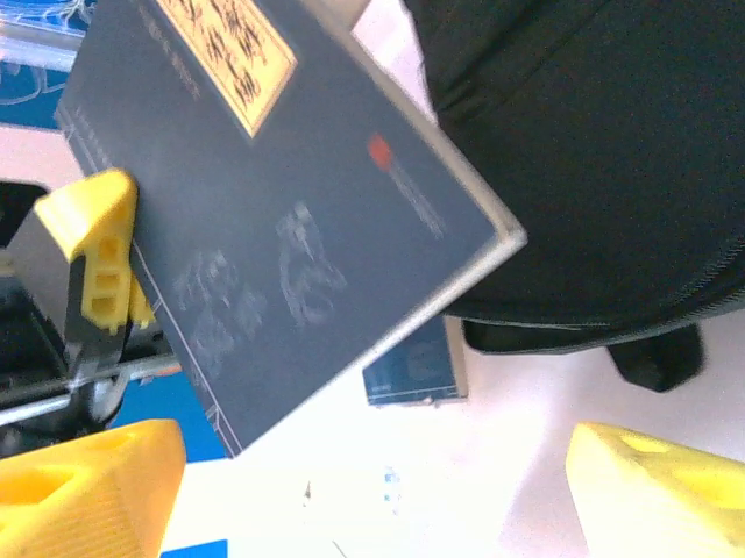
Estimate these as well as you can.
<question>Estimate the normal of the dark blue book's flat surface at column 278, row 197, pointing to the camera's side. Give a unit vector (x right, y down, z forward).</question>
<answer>(-0.58, 0.10, -0.81)</answer>
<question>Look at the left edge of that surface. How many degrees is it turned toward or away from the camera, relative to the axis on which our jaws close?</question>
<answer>Away from the camera by 35°</answer>
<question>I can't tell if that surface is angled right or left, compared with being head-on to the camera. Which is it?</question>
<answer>Left</answer>
